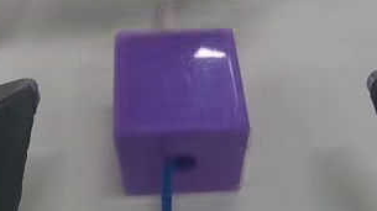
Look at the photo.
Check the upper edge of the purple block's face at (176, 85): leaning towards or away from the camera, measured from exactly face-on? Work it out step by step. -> Normal (right, down, forward): (0.00, -0.55, -0.83)
Result: Away.
